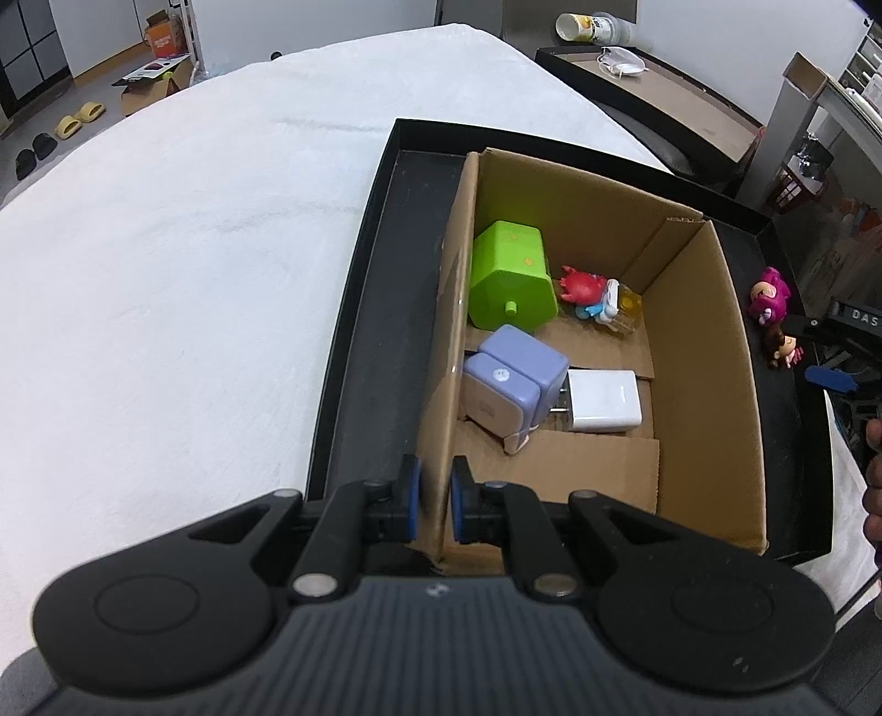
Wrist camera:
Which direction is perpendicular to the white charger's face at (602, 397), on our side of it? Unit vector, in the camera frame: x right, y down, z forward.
[0.00, -0.39, -0.92]

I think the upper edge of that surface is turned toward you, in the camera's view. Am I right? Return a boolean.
false

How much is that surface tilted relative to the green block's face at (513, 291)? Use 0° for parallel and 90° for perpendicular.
71 degrees

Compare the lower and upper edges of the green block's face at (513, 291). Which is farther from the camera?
lower

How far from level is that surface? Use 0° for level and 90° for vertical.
75 degrees

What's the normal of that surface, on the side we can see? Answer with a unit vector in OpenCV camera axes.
[-0.11, 0.74, -0.66]

